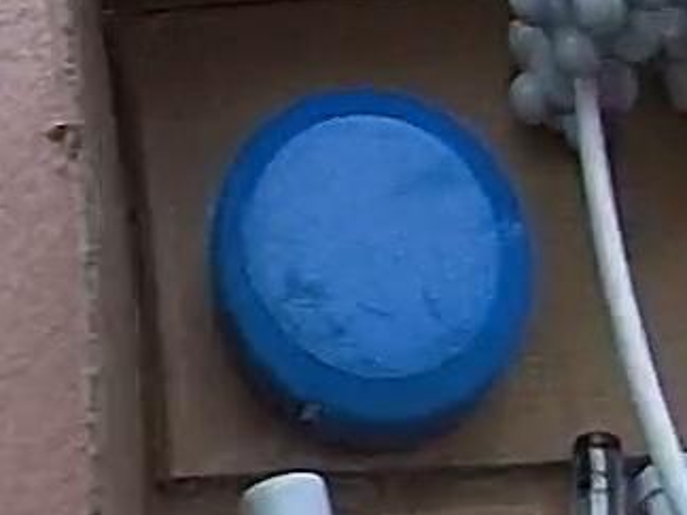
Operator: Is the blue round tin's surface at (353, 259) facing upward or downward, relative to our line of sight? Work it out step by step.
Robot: Normal (right, down, forward): (0.09, -0.39, -0.92)
Result: upward
